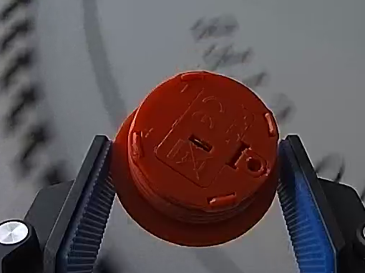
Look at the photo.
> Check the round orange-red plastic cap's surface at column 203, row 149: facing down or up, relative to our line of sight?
Up.
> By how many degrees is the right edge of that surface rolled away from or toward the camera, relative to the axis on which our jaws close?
6 deg away from the camera.
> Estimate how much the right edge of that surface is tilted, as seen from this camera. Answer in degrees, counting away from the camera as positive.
8
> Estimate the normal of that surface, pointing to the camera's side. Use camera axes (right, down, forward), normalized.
[0.09, -0.33, -0.94]
